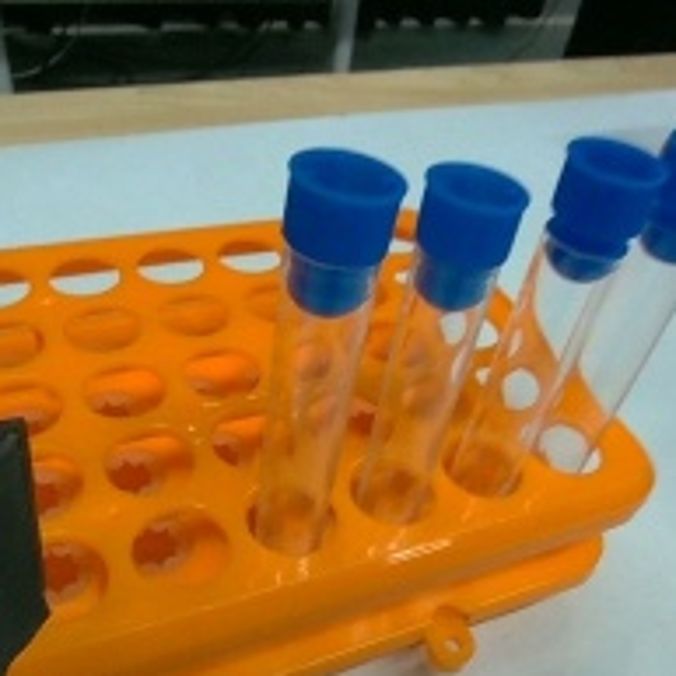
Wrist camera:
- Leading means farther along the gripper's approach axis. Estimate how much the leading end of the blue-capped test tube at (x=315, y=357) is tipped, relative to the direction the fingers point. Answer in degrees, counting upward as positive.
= -62
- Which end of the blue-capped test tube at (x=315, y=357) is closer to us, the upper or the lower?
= Upper
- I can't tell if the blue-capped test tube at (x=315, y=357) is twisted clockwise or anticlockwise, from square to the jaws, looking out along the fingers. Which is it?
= Clockwise
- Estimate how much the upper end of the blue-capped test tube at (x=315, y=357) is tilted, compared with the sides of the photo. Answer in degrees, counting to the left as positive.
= -10
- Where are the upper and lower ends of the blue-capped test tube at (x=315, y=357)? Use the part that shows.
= (x=352, y=153) and (x=280, y=553)
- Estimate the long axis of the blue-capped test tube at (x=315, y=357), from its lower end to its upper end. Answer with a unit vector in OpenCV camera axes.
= (0.16, -0.77, -0.62)
